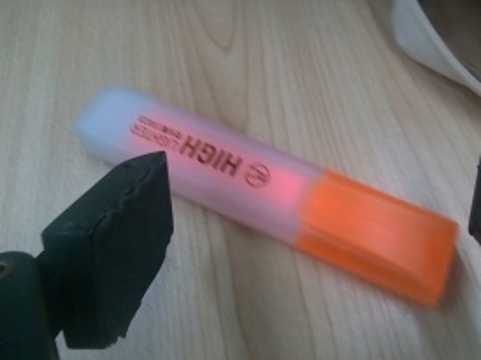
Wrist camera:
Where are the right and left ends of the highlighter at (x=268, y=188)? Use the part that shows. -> (x=449, y=275) and (x=88, y=100)
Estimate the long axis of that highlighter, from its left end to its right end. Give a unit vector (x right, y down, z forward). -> (0.85, 0.42, -0.30)
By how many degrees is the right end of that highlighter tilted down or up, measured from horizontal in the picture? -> 26 deg down.
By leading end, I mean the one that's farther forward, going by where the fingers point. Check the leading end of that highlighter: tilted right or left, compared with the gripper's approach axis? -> Left.
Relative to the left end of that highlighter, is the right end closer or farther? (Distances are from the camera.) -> Closer.
